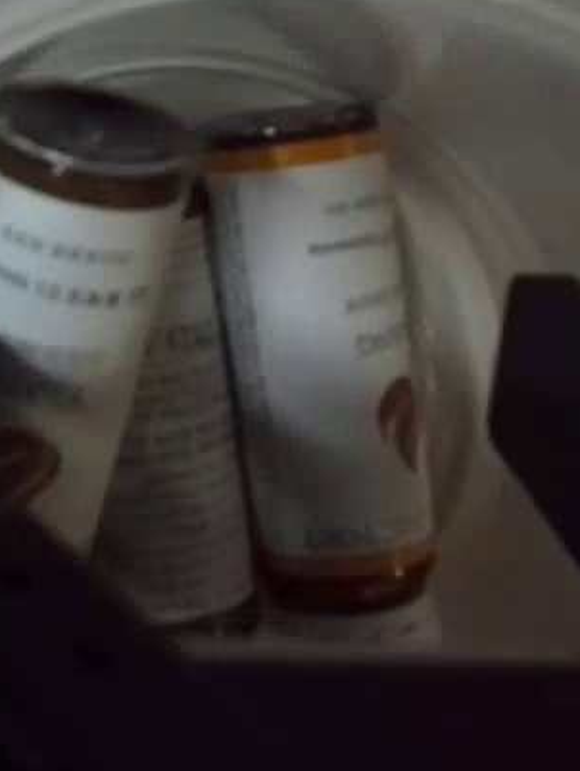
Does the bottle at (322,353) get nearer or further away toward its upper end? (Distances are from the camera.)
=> nearer
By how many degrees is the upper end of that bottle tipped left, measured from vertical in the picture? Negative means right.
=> 7
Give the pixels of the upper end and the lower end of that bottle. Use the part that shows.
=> (293,107) and (352,613)
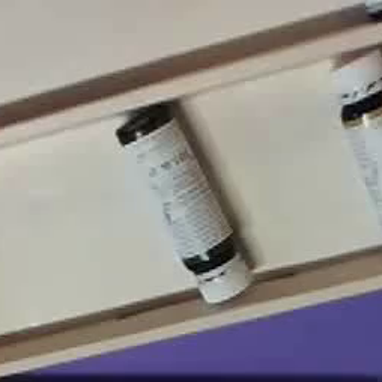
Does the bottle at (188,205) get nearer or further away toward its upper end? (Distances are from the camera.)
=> nearer
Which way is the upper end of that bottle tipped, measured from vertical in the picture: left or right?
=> left
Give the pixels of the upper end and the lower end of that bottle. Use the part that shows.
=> (141,109) and (233,298)
